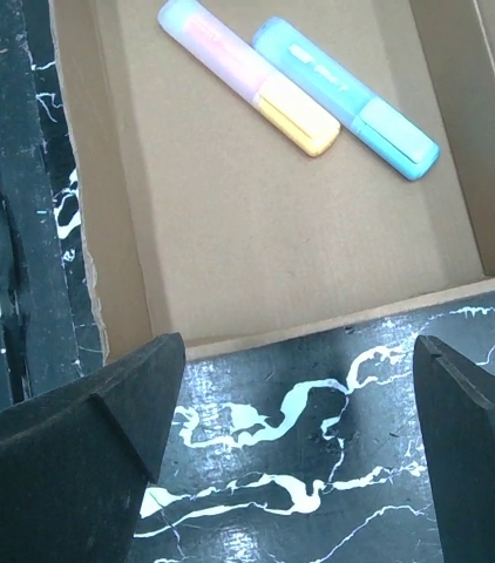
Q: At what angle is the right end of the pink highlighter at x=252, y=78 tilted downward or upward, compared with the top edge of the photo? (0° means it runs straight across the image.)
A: Downward by 39 deg.
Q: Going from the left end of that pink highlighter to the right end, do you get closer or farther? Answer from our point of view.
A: Closer.
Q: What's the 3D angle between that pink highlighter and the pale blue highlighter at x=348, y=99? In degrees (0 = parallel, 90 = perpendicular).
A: 1 deg.
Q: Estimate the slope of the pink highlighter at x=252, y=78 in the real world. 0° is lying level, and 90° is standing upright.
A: 1 deg.
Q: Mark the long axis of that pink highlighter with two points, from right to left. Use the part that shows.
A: x=331, y=143 and x=163, y=5
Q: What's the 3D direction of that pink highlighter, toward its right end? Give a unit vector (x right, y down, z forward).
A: x=0.73, y=0.65, z=-0.21
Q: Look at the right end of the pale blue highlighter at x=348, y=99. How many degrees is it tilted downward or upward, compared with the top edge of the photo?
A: Downward by 40 deg.
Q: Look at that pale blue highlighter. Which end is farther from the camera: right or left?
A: The left end.
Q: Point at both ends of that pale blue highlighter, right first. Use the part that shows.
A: x=430, y=167 and x=260, y=27
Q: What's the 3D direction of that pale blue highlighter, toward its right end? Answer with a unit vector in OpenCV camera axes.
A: x=0.73, y=0.66, z=-0.20
